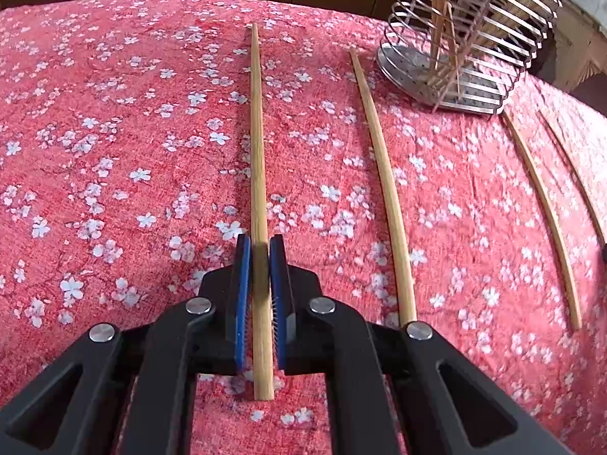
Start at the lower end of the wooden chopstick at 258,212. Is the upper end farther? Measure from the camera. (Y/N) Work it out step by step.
Ends: upper 254,23; lower 263,400
Axis, lower to upper (right, down, forward): (-0.10, -0.88, 0.46)
Result: Y
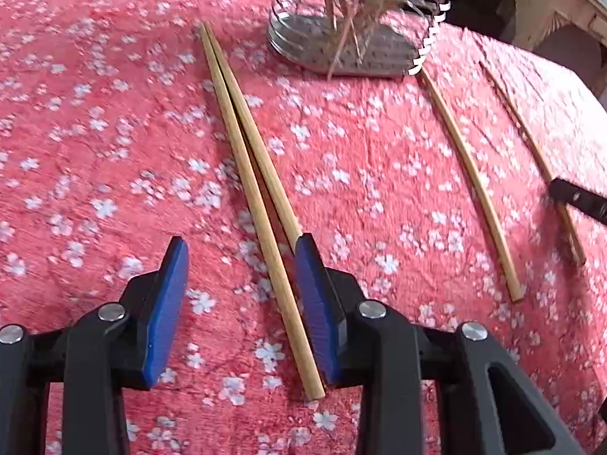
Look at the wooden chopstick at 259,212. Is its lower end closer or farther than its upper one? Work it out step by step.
Ends: lower 316,399; upper 200,23
Axis, upper to lower (right, down, forward): (0.32, 0.86, -0.39)
Result: Closer.
